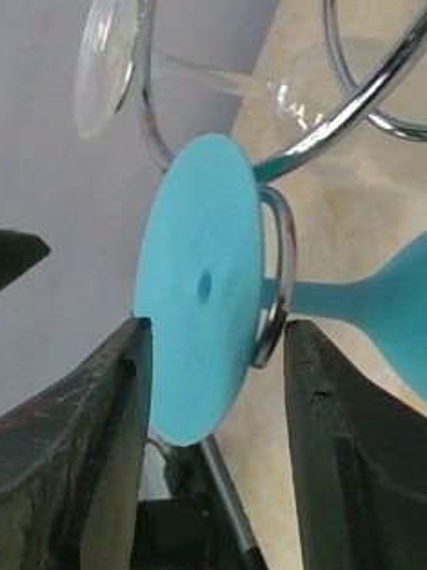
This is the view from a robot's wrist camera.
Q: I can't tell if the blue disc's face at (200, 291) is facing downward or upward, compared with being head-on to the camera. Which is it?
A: Up.
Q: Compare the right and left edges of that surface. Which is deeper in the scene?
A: Left.
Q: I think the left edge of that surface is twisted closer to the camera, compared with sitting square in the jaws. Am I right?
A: No.
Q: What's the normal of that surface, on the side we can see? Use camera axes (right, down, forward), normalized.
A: x=-0.88, y=-0.12, z=-0.45
